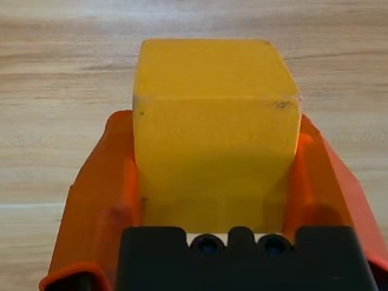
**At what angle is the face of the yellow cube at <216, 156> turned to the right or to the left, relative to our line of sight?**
Right by 5°

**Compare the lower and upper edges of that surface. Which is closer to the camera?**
Upper

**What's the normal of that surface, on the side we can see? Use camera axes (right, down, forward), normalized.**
x=0.03, y=0.51, z=-0.86

